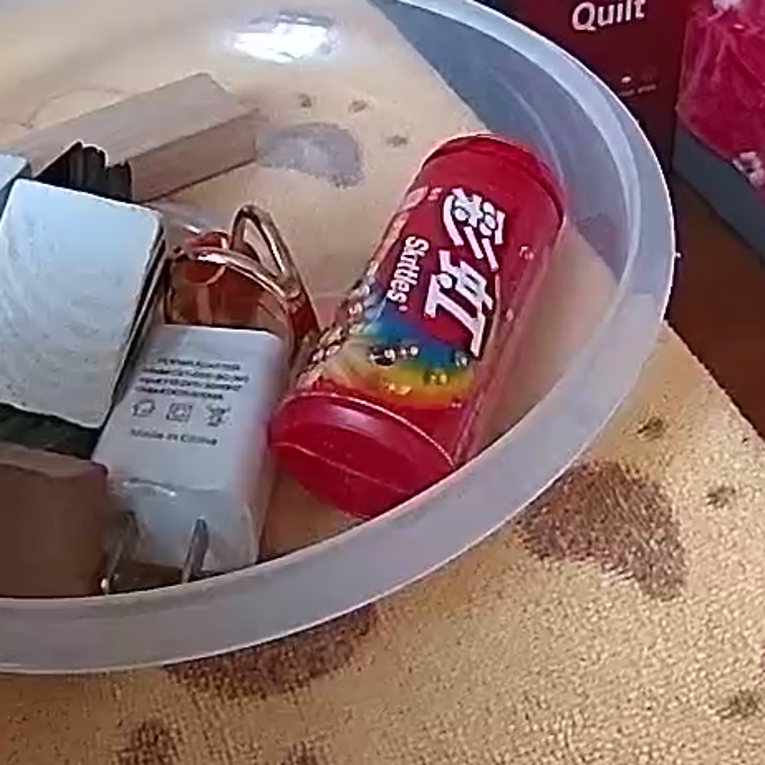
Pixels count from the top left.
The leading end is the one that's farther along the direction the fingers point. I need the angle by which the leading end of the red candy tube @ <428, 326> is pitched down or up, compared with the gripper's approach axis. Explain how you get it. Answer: Ends: upper <520, 143>; lower <336, 508>
Axis, lower to upper (right, down, forward): [0.37, -0.70, 0.61]
Fingers: [0.02, -0.34, 0.94]
Result: up by 29°
